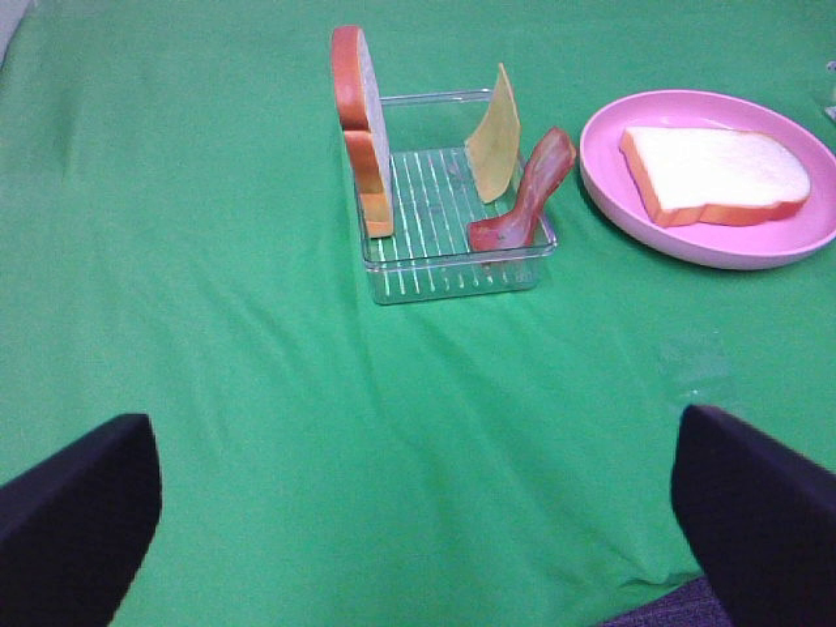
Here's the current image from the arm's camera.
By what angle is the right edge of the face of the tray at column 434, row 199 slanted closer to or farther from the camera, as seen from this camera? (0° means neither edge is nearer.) 2 deg farther.
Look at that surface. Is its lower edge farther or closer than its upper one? Closer.
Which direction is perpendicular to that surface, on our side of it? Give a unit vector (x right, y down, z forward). [0.01, -0.61, -0.79]
